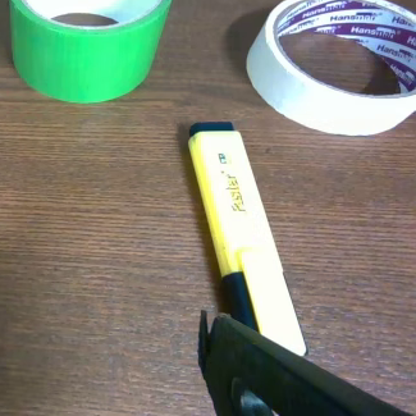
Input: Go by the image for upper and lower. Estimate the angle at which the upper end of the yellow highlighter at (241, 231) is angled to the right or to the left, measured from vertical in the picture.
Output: to the left by 16 degrees
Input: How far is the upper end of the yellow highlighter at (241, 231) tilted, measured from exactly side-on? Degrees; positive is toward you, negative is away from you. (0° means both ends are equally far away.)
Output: -24
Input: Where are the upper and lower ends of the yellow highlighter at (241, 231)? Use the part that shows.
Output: (208, 120) and (277, 356)
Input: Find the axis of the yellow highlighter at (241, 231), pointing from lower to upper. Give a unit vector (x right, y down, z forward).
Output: [-0.19, -0.88, 0.43]
